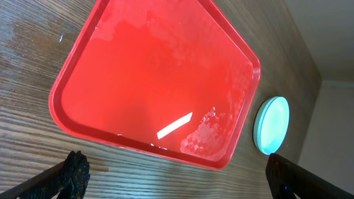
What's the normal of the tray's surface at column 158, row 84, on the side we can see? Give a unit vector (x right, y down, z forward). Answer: x=0.61, y=0.15, z=-0.78
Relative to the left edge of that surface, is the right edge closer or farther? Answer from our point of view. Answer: Farther.
